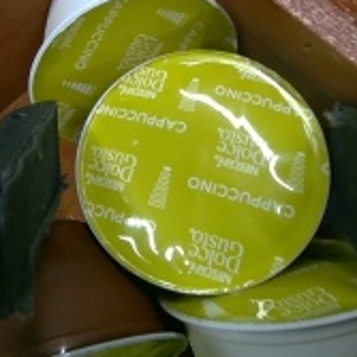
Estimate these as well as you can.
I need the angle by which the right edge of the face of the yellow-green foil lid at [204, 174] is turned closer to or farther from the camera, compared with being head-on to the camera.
0°
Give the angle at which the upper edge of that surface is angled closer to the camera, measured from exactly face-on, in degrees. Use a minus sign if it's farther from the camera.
-9
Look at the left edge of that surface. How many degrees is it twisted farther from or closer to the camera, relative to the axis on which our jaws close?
farther from the camera by 7°
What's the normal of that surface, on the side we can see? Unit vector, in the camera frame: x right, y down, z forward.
[-0.05, -0.15, -0.99]
